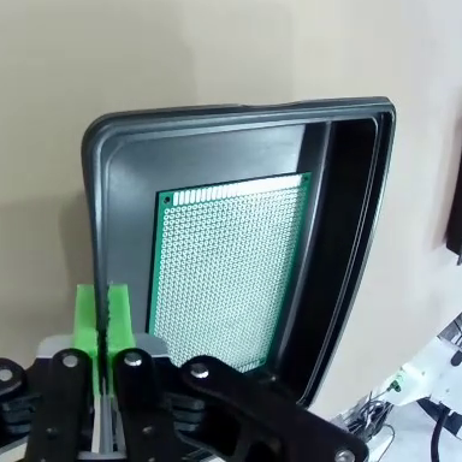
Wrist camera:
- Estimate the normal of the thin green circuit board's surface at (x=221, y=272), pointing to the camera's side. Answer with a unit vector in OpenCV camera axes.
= x=0.55, y=0.45, z=-0.70
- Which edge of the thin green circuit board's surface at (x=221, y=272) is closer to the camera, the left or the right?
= The left edge.
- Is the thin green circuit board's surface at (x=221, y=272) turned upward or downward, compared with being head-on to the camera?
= Downward.
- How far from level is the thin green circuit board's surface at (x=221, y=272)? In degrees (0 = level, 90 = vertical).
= 5 degrees.
